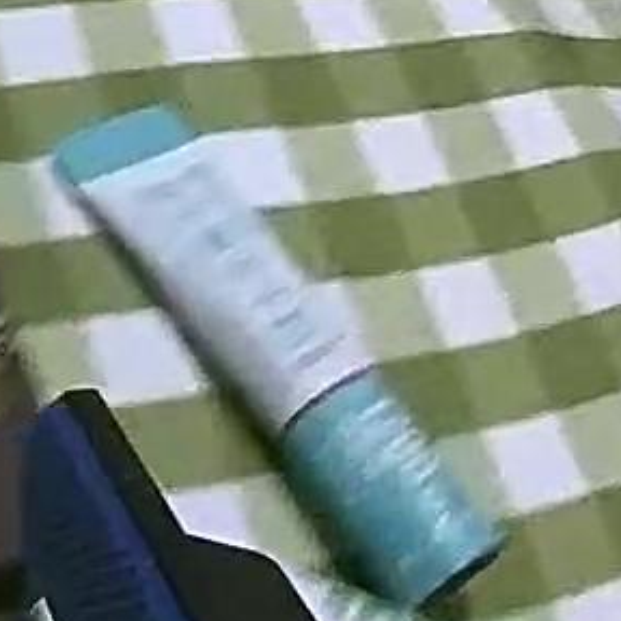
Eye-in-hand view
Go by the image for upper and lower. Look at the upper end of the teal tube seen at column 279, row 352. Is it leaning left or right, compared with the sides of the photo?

Left.

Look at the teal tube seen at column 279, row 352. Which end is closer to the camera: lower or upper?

The lower end.

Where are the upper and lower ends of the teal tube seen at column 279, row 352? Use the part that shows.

column 101, row 109 and column 444, row 600

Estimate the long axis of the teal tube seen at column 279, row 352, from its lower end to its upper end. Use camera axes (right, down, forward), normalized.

x=-0.55, y=-0.70, z=0.46

